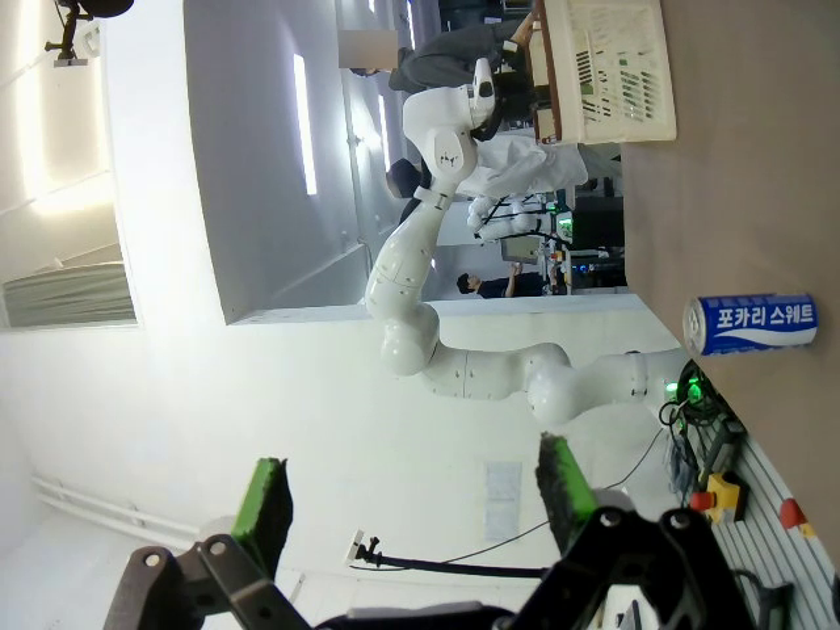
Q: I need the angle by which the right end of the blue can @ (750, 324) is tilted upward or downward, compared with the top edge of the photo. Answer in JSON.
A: {"direction": "up", "degrees": 4}
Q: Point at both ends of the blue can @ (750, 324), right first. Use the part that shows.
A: (816, 319) and (684, 328)
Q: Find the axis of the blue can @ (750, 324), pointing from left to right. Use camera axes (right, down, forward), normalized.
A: x=0.98, y=-0.06, z=-0.21
